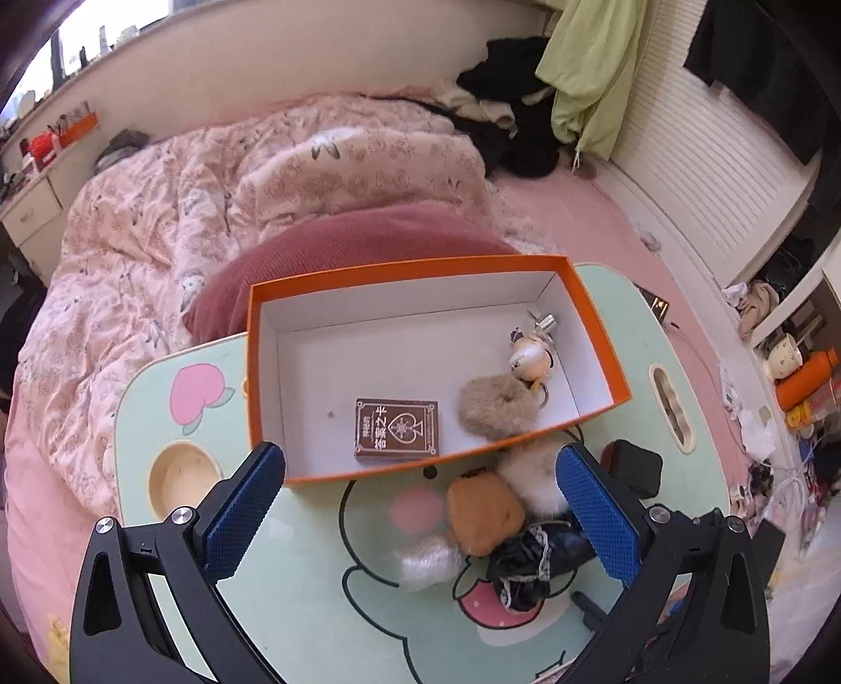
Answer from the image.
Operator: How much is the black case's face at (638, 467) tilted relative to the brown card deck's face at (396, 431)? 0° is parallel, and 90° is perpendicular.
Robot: 10 deg
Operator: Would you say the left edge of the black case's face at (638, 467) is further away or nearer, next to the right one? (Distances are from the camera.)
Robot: nearer
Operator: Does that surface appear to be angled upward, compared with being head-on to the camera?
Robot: yes
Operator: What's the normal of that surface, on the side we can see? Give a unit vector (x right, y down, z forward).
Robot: [0.08, -0.64, -0.77]
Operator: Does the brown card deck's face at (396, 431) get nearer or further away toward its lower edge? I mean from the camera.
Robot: nearer
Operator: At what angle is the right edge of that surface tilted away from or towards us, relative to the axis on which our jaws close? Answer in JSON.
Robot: {"direction": "away", "degrees": 1}
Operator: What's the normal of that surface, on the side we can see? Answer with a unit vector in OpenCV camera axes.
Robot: [0.04, -0.50, -0.87]
